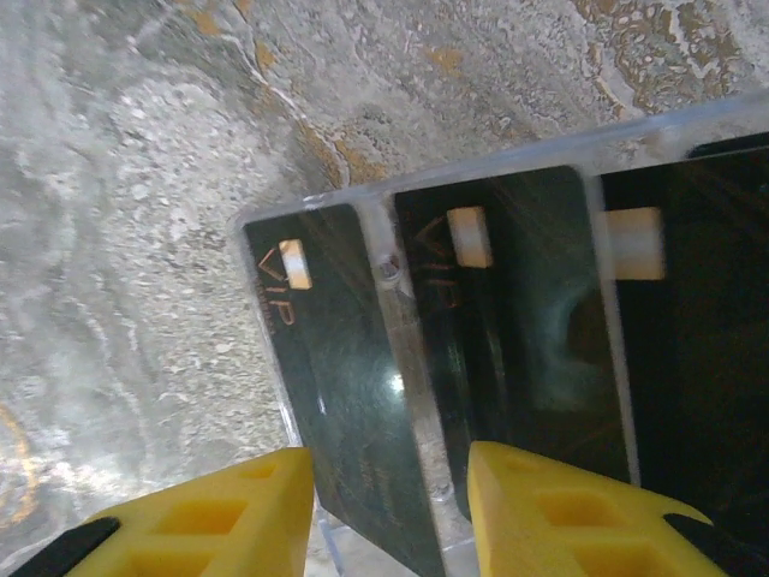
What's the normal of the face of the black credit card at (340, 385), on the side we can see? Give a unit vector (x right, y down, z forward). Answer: (-0.70, 0.29, -0.65)
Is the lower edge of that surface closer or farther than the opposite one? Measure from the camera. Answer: Farther.
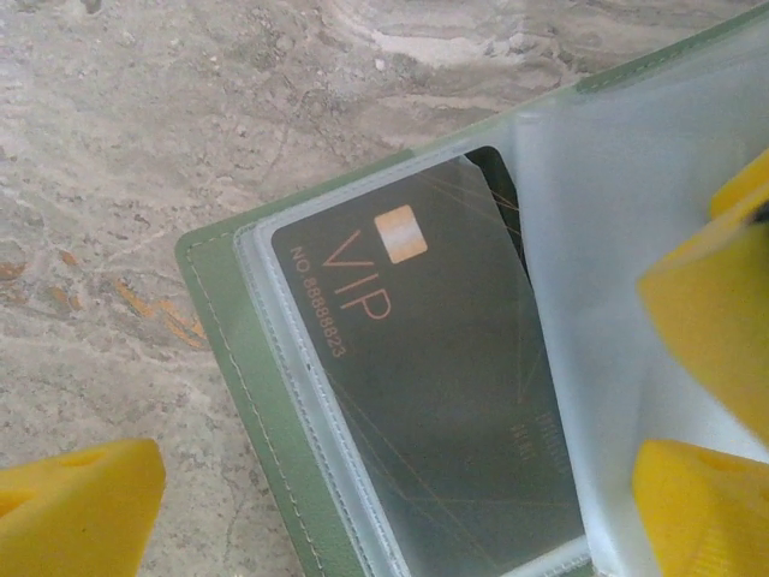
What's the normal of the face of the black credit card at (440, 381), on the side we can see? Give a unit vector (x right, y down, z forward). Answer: (0.01, -0.08, -1.00)
